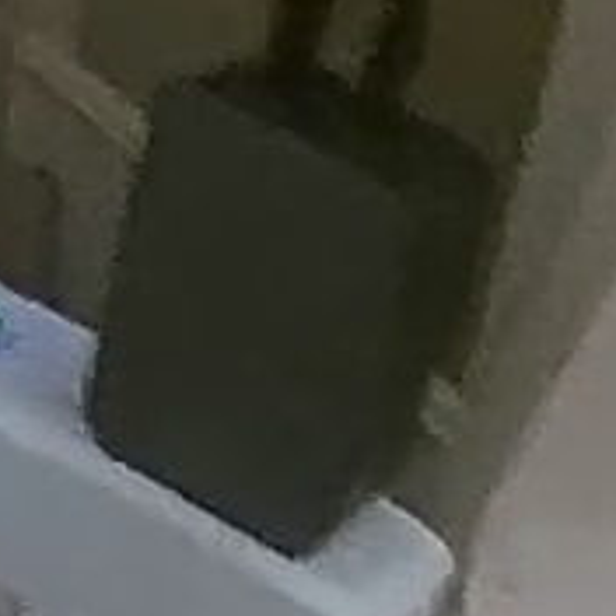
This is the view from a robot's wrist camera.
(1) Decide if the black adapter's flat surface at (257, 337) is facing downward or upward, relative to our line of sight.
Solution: down
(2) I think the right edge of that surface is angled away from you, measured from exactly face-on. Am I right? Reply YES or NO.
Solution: NO
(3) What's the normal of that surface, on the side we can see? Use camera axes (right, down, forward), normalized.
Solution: (-0.32, 0.29, -0.90)
